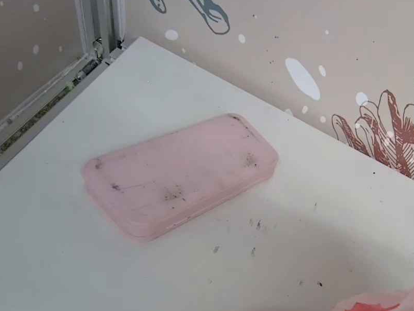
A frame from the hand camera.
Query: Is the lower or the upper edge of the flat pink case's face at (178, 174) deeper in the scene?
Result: Upper.
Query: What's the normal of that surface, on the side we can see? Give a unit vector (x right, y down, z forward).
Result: [0.15, -0.71, -0.69]
